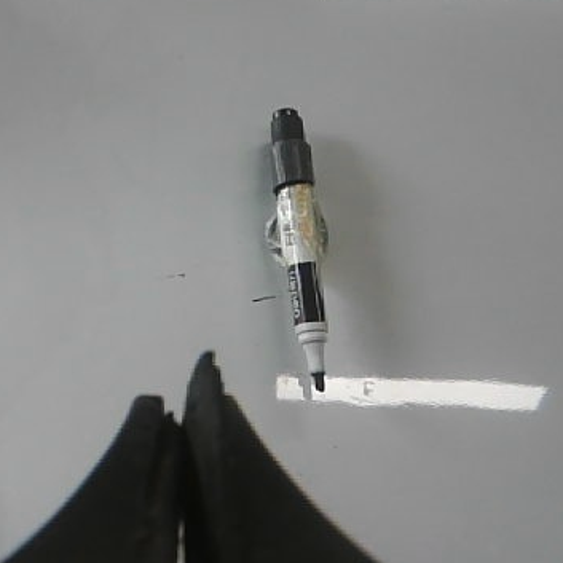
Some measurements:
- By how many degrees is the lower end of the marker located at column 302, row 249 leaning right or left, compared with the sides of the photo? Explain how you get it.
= Ends: lower column 317, row 390; upper column 287, row 108
Result: Right by 6°
